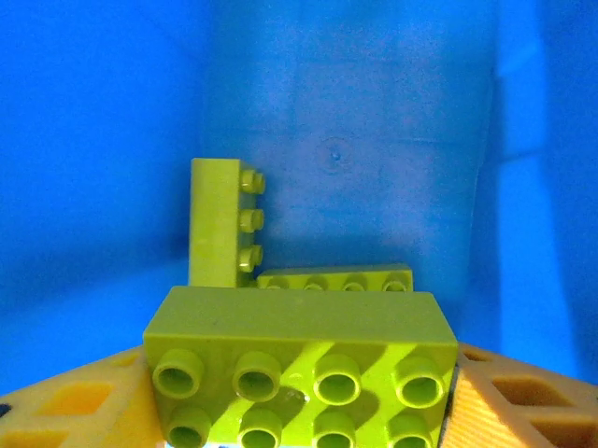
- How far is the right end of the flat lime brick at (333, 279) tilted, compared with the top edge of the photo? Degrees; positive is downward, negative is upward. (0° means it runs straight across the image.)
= -1
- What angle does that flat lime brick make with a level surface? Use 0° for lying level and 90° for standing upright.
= 1 degree
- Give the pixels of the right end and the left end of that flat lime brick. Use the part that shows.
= (413, 278) and (257, 280)
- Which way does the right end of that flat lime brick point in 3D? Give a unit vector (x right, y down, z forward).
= x=0.99, y=-0.03, z=-0.11
